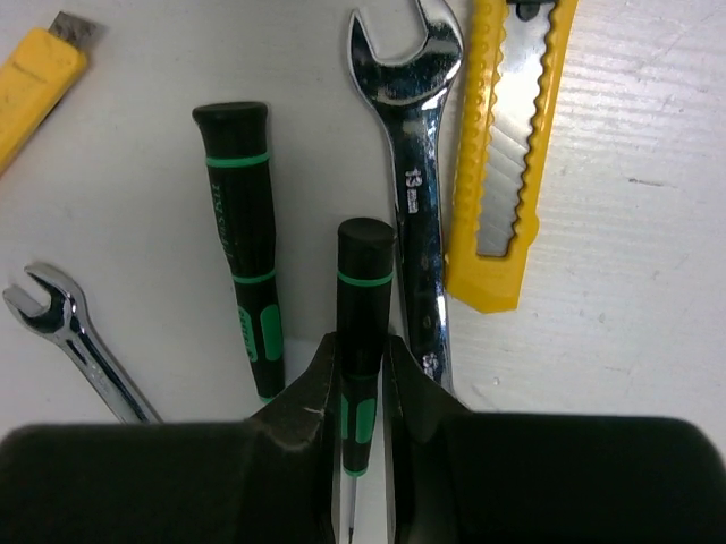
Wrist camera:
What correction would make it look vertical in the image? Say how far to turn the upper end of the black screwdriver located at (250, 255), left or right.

Turn it right by 9 degrees

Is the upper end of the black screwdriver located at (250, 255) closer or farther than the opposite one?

Closer

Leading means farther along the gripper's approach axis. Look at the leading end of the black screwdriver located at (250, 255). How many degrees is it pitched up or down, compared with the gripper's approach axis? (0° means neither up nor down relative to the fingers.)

Up by 68 degrees

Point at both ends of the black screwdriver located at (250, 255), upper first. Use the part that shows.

(228, 102) and (272, 400)

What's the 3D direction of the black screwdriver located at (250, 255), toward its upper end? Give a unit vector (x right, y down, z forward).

[-0.03, -0.90, -0.44]

